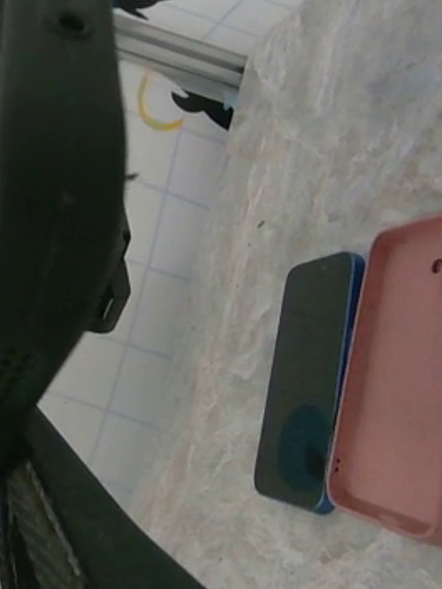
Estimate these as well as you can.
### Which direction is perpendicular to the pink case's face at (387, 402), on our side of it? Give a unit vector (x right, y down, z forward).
x=-0.87, y=-0.30, z=-0.39

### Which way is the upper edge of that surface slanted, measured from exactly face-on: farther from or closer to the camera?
Farther

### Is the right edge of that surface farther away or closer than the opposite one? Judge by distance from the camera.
Closer

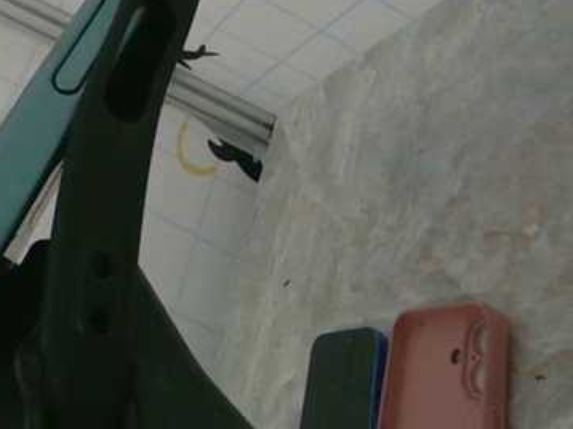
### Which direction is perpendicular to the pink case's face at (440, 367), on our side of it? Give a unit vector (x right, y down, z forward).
x=-0.84, y=-0.37, z=-0.40

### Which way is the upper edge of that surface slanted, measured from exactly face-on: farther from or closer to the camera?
Farther

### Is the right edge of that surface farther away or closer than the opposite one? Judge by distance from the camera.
Closer

